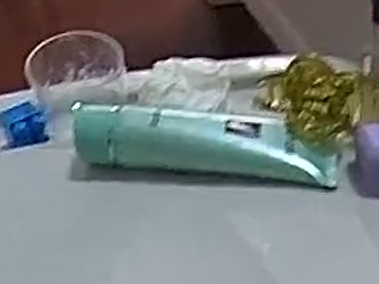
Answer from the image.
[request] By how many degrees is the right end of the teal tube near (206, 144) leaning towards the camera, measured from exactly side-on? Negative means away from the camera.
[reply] 7
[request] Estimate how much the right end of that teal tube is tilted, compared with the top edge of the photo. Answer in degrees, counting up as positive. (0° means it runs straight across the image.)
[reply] -7
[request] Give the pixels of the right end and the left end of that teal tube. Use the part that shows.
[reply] (339, 165) and (71, 131)
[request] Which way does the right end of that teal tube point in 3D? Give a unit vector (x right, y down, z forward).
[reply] x=0.99, y=0.08, z=-0.13
